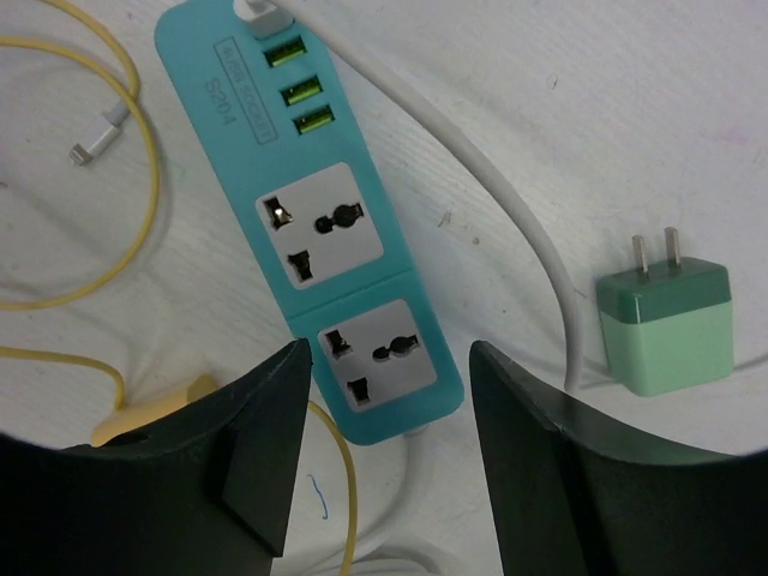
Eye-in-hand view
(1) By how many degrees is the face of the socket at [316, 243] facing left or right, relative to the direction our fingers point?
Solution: 2 degrees right.
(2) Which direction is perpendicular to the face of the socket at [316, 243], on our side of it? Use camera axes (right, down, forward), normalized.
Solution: x=0.00, y=0.21, z=-0.98
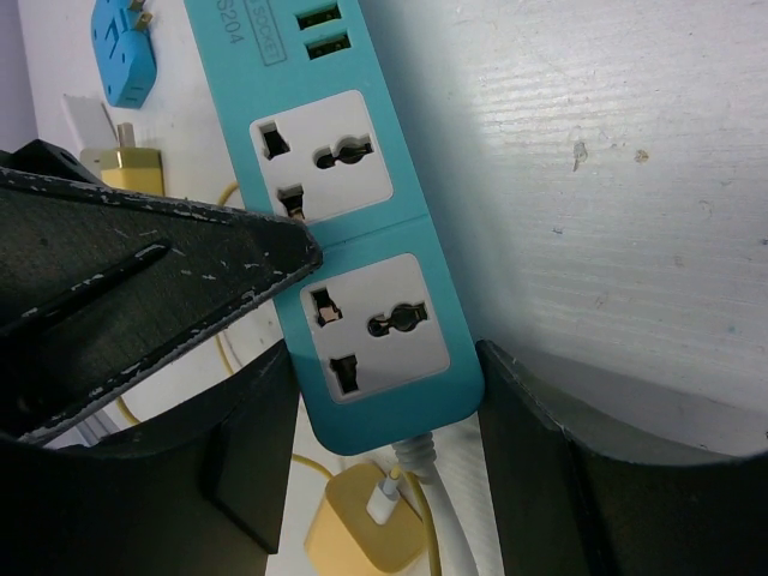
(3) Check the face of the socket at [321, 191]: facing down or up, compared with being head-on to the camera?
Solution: Up.
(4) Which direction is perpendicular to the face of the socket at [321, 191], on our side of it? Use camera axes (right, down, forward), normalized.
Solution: x=-0.06, y=-0.11, z=-0.99
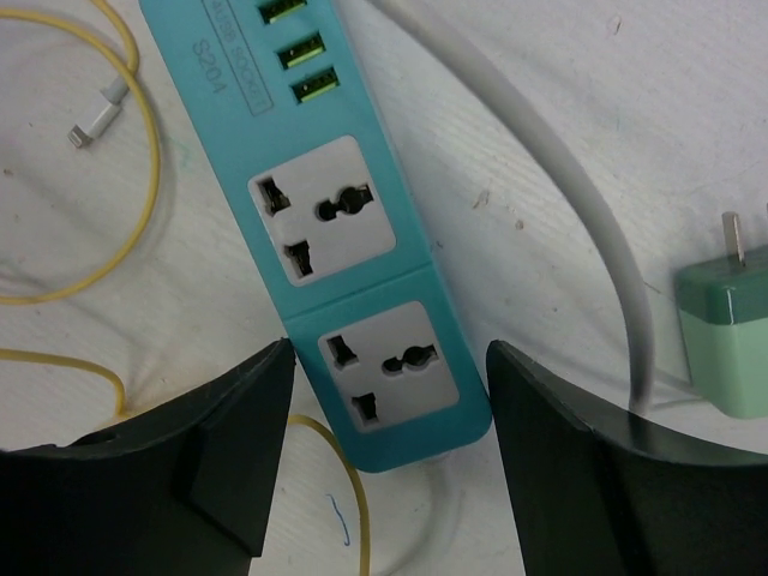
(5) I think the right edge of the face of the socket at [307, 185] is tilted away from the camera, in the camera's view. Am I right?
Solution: No.
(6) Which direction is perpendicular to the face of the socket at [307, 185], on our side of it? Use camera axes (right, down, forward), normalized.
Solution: x=-0.11, y=0.19, z=-0.98
